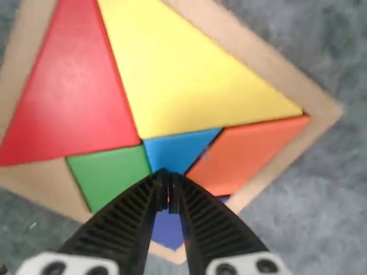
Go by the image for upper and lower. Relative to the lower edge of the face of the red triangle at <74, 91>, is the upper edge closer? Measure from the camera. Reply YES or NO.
YES
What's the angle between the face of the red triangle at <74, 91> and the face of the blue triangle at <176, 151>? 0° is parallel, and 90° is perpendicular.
1 deg
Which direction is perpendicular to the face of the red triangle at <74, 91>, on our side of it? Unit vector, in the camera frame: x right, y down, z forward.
[-0.04, 0.47, -0.88]
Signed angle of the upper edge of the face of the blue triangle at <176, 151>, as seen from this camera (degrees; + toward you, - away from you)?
32
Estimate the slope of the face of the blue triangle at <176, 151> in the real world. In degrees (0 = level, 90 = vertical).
1 deg
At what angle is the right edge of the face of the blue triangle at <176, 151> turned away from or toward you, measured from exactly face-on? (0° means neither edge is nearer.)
4 deg toward me
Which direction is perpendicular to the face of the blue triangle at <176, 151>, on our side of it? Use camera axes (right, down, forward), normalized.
[-0.03, 0.49, -0.87]
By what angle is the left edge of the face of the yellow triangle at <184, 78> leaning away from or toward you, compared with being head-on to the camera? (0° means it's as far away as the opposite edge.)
2 deg away from me
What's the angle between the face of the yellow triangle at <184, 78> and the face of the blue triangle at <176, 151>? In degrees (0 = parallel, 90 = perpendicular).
1 deg
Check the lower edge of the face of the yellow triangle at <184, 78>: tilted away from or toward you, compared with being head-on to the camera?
away from me
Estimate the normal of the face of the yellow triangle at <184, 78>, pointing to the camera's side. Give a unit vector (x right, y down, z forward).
[-0.04, 0.48, -0.88]
